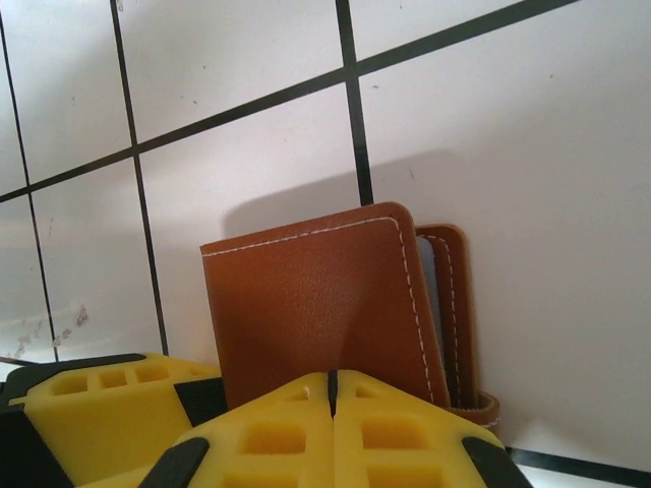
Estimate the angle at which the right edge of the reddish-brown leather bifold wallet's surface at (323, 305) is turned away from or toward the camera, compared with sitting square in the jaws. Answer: 35 deg toward the camera.
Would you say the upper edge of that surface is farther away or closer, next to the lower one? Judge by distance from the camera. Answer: Closer.
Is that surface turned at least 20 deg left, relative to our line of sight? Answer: Yep.
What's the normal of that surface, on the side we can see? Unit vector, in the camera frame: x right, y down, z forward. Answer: x=-0.59, y=0.12, z=-0.80
